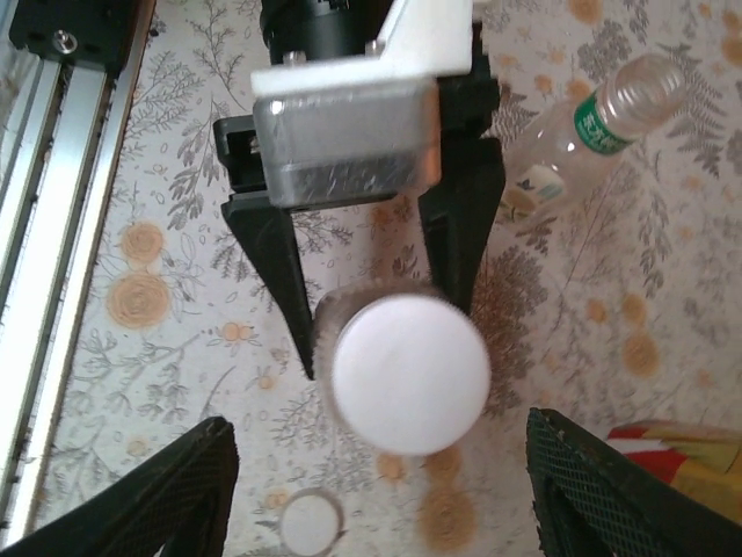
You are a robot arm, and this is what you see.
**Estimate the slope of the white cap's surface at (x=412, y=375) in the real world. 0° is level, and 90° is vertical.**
16 deg

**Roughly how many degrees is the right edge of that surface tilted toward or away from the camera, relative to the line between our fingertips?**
5 deg away

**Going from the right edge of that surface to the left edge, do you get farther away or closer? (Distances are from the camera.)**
closer

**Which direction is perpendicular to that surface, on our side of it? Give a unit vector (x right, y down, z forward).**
[0.07, 0.00, -1.00]

